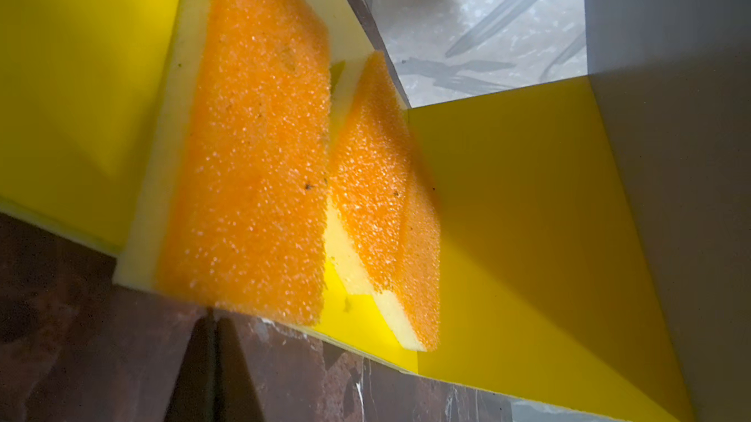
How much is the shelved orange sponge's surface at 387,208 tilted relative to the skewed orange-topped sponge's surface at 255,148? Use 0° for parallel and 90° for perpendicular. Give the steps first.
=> Normal (right, down, forward): [0.94, -0.06, -0.35]
Other normal: [0.91, -0.09, -0.41]
Result: 5 degrees.
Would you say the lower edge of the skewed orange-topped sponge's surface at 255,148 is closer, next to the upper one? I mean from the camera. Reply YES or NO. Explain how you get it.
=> Normal (right, down, forward): [0.91, -0.09, -0.41]
Result: YES
